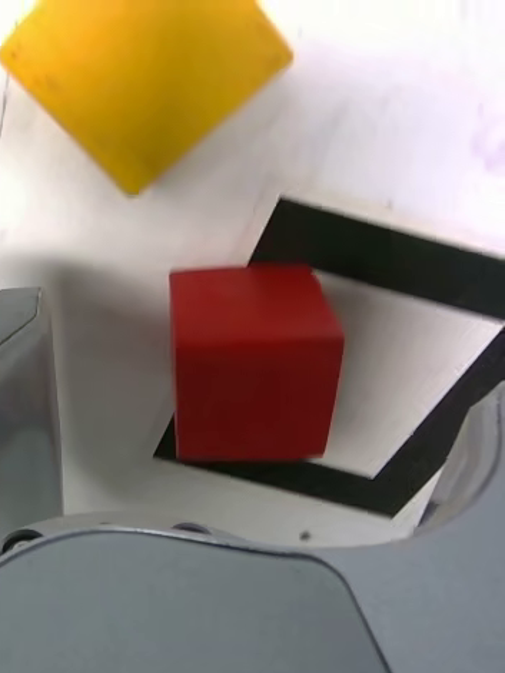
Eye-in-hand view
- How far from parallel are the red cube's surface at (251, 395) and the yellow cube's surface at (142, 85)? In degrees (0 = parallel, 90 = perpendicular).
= 3°
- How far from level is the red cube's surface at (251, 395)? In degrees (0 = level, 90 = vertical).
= 2°
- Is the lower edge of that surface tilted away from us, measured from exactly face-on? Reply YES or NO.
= YES
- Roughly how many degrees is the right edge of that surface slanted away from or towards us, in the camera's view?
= 13° away
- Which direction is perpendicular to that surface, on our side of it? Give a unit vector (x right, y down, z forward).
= x=0.19, y=0.52, z=-0.83
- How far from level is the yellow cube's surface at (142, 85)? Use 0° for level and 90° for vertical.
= 1°
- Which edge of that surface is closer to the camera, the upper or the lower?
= upper
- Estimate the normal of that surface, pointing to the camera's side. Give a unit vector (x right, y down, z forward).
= x=0.16, y=0.56, z=-0.82
